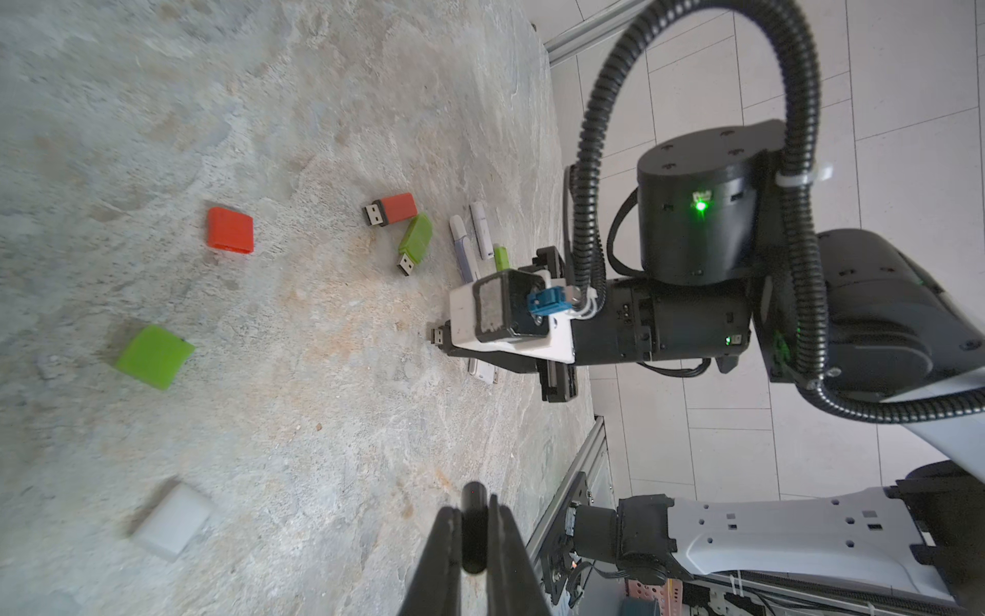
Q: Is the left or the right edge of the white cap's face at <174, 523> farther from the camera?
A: right
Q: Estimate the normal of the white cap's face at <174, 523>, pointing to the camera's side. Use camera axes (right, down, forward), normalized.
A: x=0.87, y=-0.12, z=-0.47
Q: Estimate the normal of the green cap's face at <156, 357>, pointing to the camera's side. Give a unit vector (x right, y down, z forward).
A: x=0.81, y=-0.19, z=-0.56
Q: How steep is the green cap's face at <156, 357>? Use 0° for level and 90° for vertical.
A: 7°
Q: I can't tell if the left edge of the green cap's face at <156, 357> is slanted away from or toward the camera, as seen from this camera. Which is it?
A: toward
